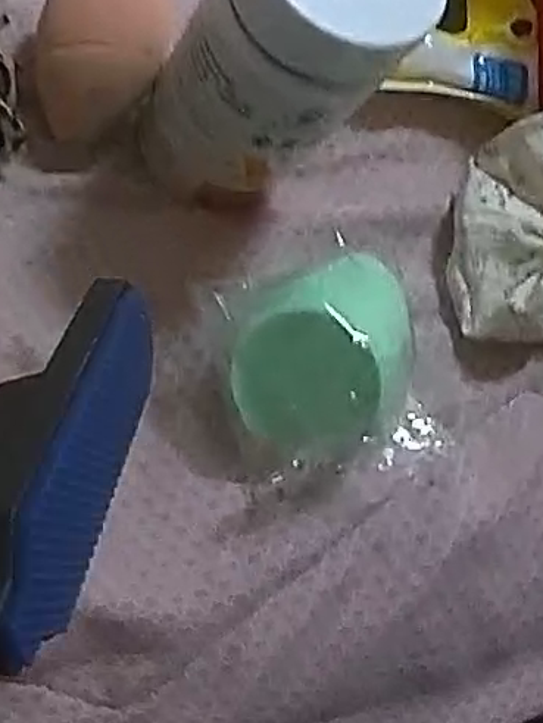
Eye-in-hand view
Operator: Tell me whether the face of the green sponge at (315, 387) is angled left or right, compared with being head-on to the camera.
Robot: Left
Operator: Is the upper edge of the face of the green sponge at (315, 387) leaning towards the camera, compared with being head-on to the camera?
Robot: Yes
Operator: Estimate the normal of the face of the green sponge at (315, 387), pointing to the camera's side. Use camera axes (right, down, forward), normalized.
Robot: (-0.25, 0.28, -0.93)
